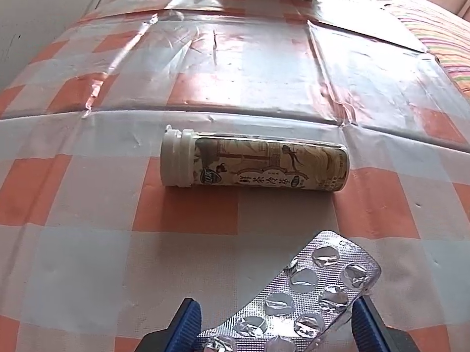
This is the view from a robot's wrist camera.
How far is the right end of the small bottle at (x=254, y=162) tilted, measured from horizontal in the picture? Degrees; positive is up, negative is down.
-4
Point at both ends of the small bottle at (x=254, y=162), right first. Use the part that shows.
(x=348, y=170) and (x=160, y=157)
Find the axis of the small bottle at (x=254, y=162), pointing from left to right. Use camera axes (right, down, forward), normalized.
x=1.00, y=0.06, z=0.07
